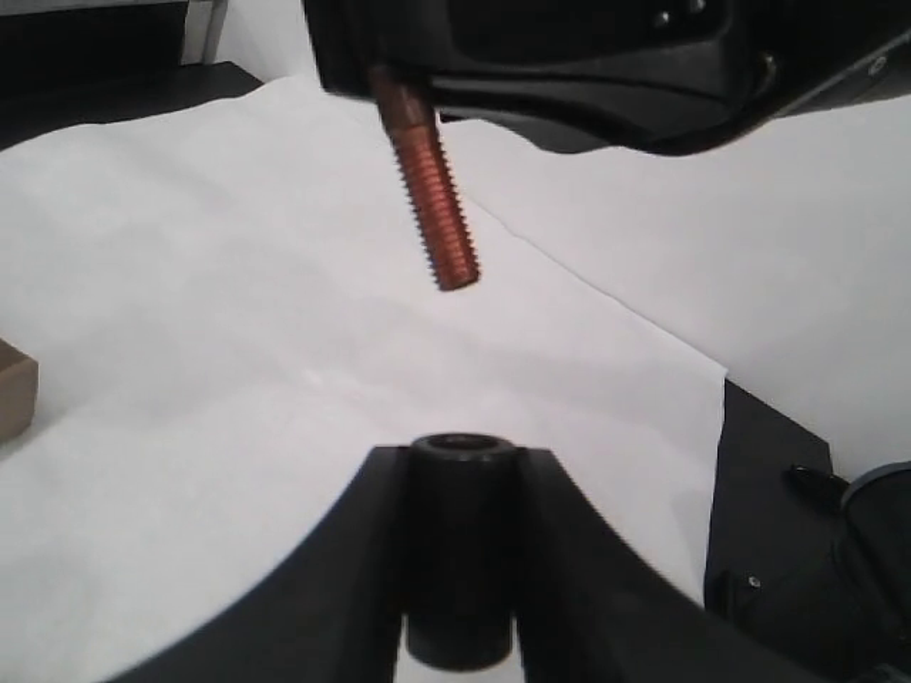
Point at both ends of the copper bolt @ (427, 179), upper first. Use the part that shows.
(392, 61) and (461, 288)
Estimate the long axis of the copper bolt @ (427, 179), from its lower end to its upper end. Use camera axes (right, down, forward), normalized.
(-0.29, -0.94, -0.18)
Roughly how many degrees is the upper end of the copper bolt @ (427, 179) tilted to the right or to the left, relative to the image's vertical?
17 degrees to the left.
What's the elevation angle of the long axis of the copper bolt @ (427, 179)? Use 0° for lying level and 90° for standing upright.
39 degrees.
